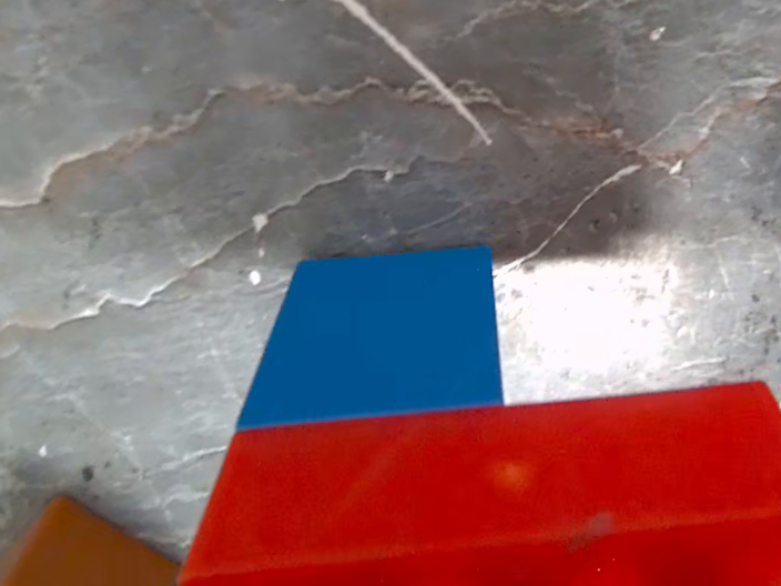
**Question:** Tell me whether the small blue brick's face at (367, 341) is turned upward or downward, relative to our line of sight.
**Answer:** Up

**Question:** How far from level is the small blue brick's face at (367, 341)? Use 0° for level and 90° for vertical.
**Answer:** 90 deg

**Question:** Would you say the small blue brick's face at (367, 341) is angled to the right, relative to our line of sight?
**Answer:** No

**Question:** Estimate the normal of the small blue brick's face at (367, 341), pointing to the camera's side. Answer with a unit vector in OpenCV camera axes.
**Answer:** (-0.10, -0.85, -0.51)

